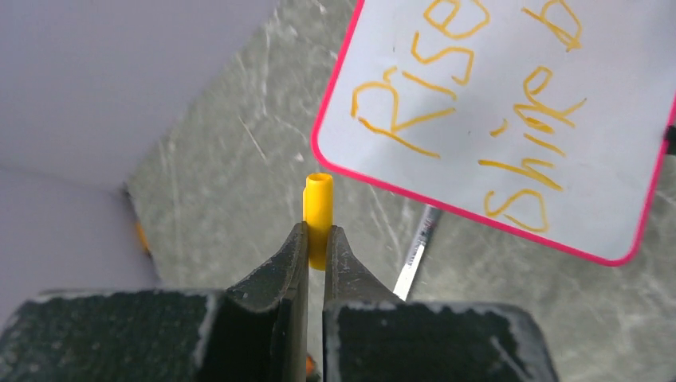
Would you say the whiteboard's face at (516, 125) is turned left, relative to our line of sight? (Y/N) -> N
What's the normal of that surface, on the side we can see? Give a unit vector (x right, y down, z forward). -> x=0.09, y=-0.04, z=-1.00
